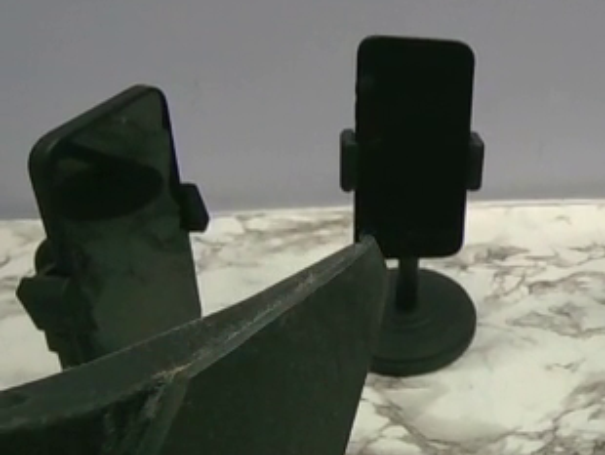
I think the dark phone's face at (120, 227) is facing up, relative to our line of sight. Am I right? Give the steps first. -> Normal (right, down, forward): (0.88, 0.20, -0.44)
Result: nope
